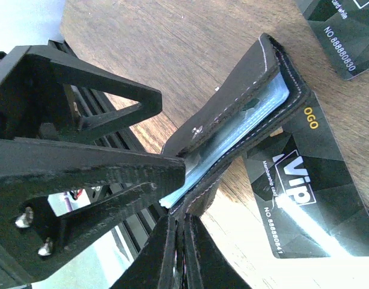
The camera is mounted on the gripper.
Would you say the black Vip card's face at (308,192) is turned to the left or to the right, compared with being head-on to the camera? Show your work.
Normal (right, down, forward): (-0.71, -0.02, -0.71)
Result: Left.
